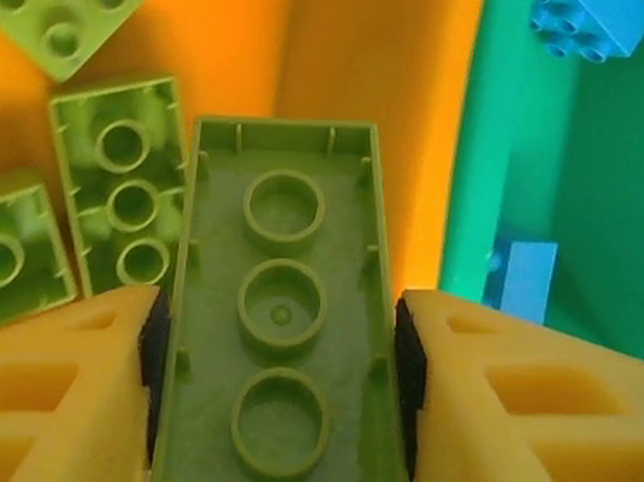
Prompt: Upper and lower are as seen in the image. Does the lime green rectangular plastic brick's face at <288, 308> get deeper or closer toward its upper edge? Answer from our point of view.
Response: Deeper

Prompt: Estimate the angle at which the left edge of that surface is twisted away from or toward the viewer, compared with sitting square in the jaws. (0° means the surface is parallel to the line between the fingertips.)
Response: 4 deg toward the viewer

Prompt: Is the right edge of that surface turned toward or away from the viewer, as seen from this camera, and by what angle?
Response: 5 deg away from the viewer

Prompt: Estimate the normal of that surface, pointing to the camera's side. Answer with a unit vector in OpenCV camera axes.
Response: x=0.13, y=-0.39, z=-0.91

